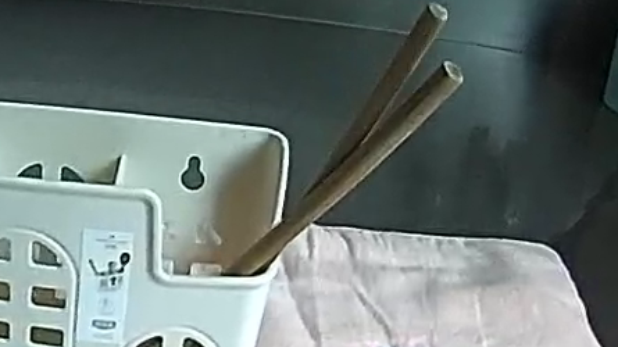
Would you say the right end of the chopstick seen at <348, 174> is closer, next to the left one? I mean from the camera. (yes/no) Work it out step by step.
Ends: right <457, 67>; left <233, 277>
Axis, left to right (right, down, forward): [0.56, -0.53, -0.64]
Result: Yes.
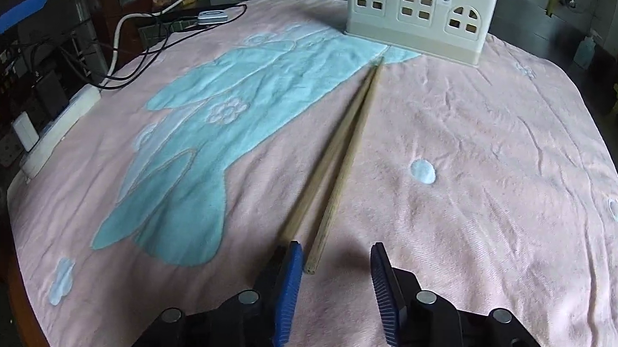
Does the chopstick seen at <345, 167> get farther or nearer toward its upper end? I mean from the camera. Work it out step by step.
Ends: upper <381, 61>; lower <308, 273>
Axis, lower to upper (right, down, forward): [0.33, -0.74, 0.59]
Result: Farther.
